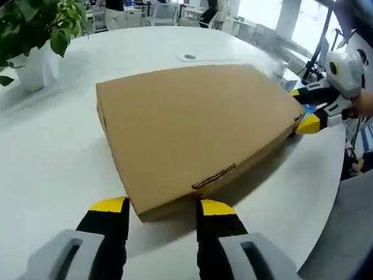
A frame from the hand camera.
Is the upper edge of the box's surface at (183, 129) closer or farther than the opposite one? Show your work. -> Normal (right, down, forward): [0.19, -0.58, -0.79]
Result: Farther.
